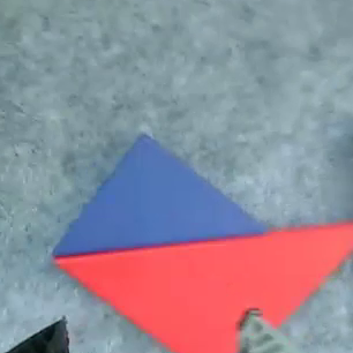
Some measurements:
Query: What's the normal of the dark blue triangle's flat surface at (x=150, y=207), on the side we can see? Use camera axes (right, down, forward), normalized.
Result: (0.02, 0.10, -1.00)
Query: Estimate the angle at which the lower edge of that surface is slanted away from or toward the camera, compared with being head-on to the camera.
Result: 9° away
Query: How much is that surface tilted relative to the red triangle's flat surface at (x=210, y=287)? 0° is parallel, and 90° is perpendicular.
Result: 4°
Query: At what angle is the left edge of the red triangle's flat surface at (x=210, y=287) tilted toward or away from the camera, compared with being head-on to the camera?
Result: 5° toward
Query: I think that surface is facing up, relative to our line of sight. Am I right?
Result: No
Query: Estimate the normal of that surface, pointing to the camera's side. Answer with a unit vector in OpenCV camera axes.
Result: (0.03, 0.17, -0.99)
